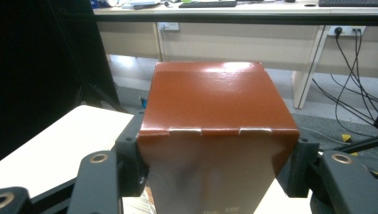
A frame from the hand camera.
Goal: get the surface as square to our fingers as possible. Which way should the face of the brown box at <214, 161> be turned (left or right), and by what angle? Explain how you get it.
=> Normal (right, down, forward): x=0.01, y=0.63, z=-0.77
Fingers: x=0.00, y=-0.31, z=0.95
Result: Turn it left by 1 degree
